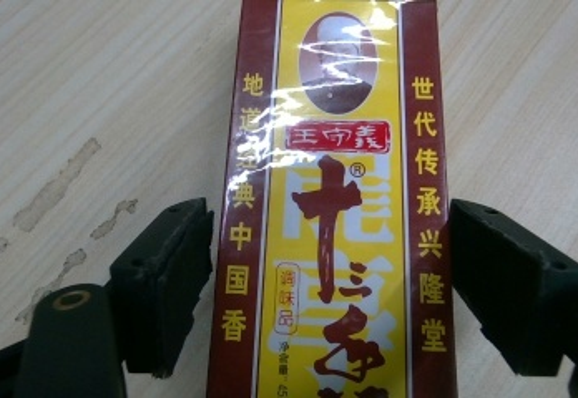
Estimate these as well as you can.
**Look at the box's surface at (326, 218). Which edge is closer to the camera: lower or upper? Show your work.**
Normal (right, down, forward): [-0.06, -0.22, -0.97]
Result: The lower edge.

